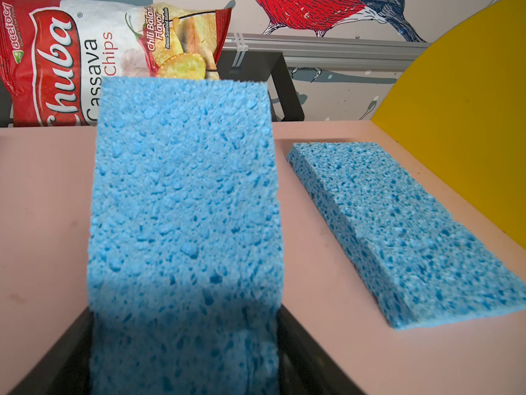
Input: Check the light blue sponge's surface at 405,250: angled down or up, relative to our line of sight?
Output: up
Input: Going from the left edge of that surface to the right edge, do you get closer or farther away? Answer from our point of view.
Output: farther away
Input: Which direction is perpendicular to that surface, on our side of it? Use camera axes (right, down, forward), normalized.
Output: (0.31, -0.65, -0.69)
